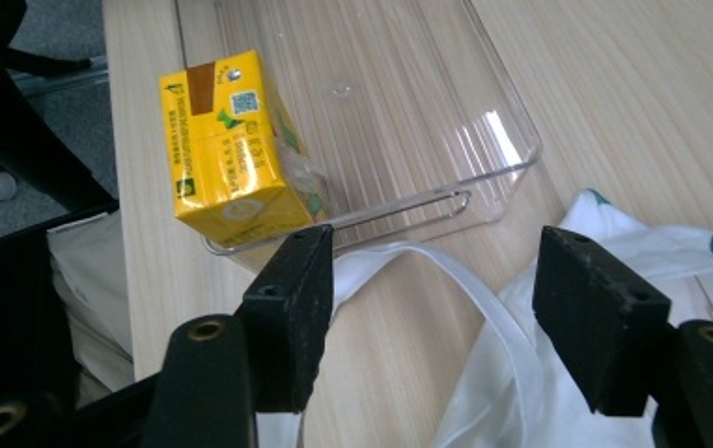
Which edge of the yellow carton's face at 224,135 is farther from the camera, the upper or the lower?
upper
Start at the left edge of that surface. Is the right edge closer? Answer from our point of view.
yes
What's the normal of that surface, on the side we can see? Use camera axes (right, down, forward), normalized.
x=-0.14, y=-0.33, z=-0.93
